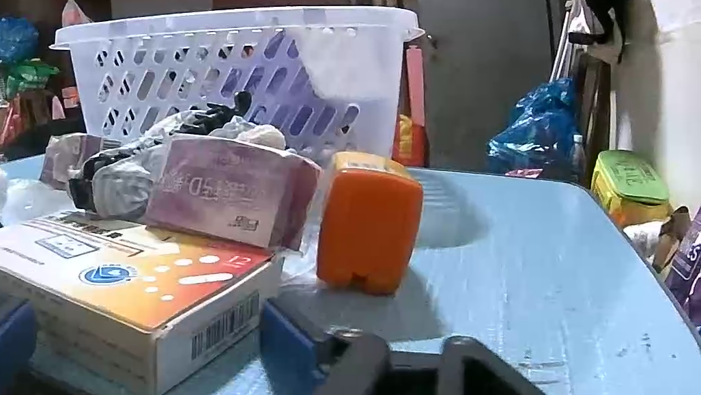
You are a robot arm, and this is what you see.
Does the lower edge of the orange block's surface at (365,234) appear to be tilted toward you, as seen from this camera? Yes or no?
No.

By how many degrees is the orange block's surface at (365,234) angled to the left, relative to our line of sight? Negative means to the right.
0

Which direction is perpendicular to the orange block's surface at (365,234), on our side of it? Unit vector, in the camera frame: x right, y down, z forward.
[-0.02, 0.21, -0.98]

